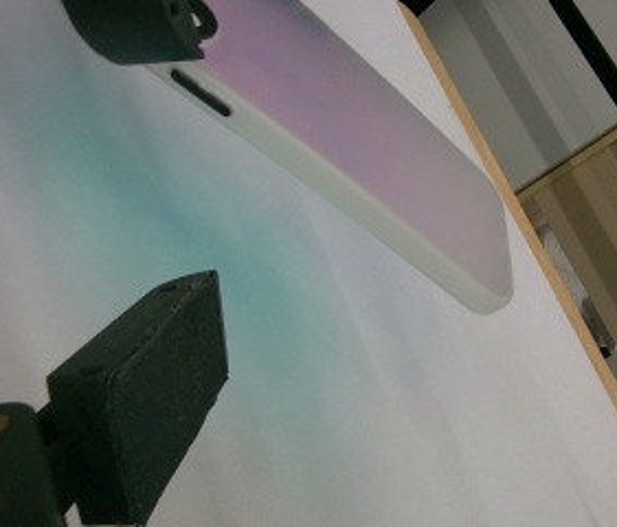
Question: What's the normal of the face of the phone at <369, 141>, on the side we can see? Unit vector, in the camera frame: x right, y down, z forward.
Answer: [0.55, -0.54, -0.64]

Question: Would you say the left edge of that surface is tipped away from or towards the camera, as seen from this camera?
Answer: towards the camera

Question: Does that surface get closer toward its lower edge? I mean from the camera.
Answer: yes

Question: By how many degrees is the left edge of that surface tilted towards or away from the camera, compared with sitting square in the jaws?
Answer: 39° towards the camera

